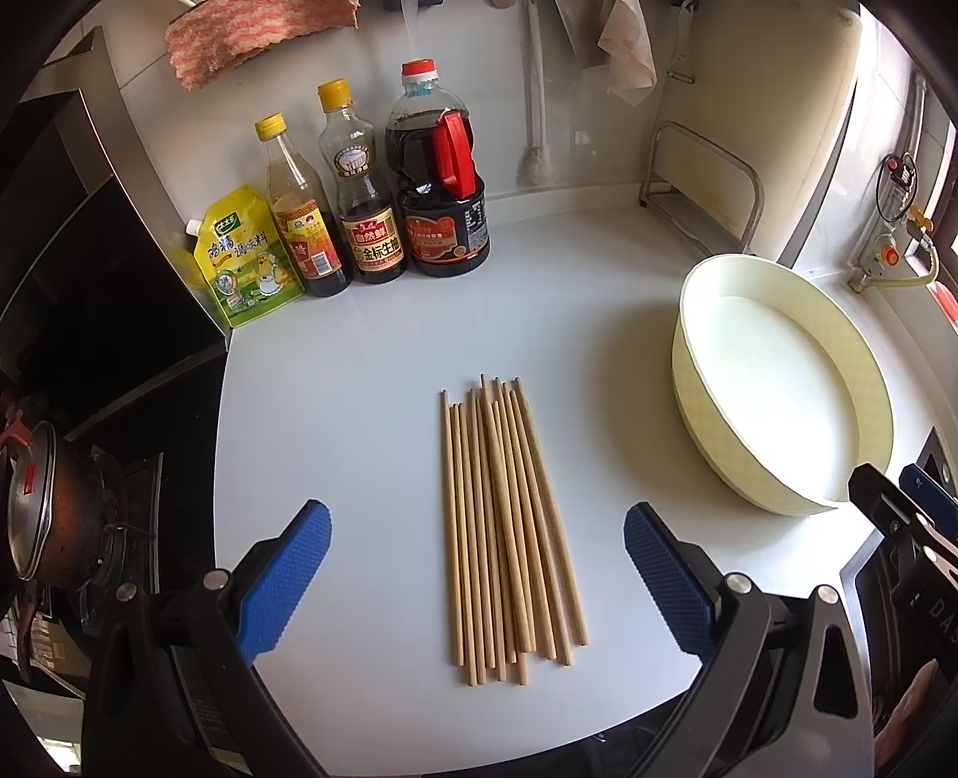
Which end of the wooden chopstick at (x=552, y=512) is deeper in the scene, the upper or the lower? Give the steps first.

Ends: lower (x=584, y=645); upper (x=515, y=378)
Axis, upper to lower (right, down, forward): [0.18, 0.82, -0.55]
Result: the upper end

